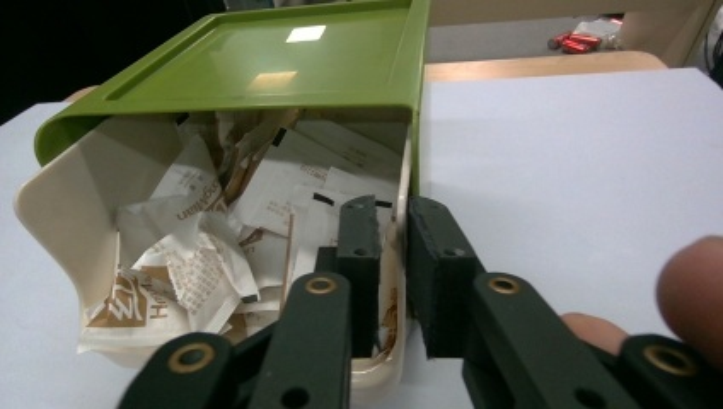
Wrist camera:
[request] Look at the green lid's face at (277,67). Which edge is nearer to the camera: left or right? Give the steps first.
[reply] Normal (right, down, forward): x=-0.13, y=-0.75, z=-0.65
Result: right
